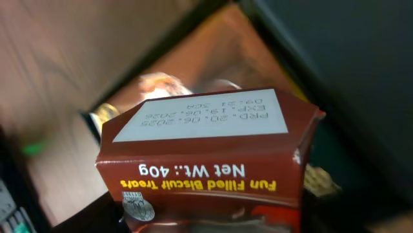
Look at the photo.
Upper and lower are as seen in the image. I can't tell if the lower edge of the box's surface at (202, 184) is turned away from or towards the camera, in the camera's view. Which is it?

away

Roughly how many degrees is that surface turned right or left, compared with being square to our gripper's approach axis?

left by 7 degrees

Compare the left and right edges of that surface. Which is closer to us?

right

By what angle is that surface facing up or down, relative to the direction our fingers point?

0 degrees

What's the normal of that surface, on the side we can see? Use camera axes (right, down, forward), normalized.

x=-0.13, y=0.42, z=-0.90

